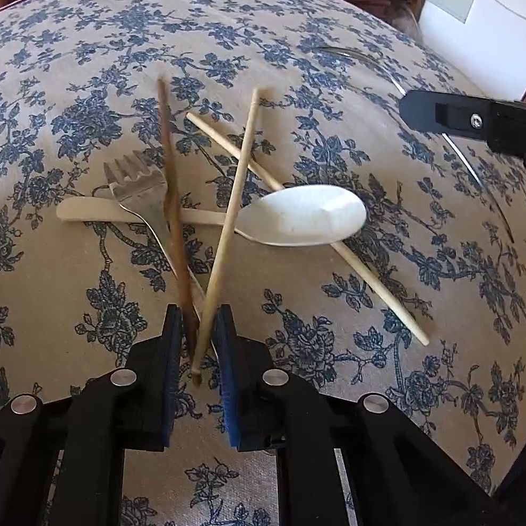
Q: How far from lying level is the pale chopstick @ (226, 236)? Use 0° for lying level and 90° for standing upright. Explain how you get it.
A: Ends: lower (190, 383); upper (258, 89)
Axis, upper to lower (right, down, forward): x=-0.14, y=0.86, z=-0.48
Up: x=0.16, y=-0.43, z=-0.89
Result: 2 deg
